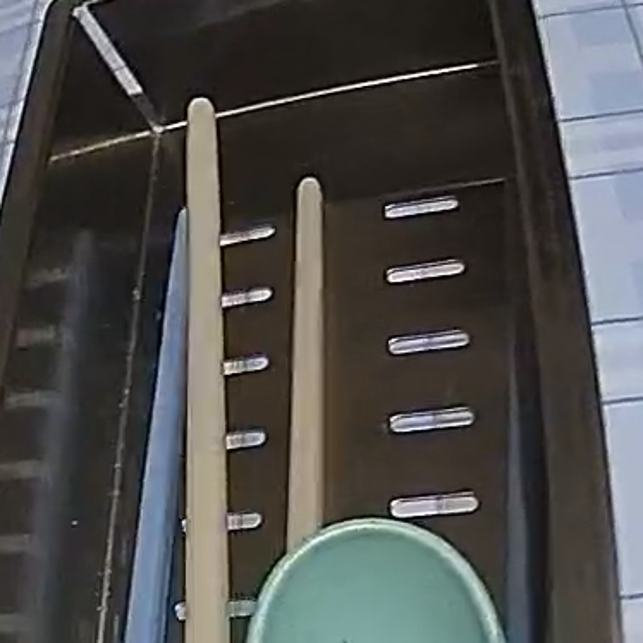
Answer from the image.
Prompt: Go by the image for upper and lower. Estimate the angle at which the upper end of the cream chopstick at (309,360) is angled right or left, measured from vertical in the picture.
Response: 1° right.

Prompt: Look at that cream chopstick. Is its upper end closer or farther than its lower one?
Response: Farther.

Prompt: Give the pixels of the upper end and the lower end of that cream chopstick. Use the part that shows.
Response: (309,177) and (306,542)

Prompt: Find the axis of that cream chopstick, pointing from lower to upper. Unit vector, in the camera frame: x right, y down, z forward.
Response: [0.01, -0.82, 0.58]

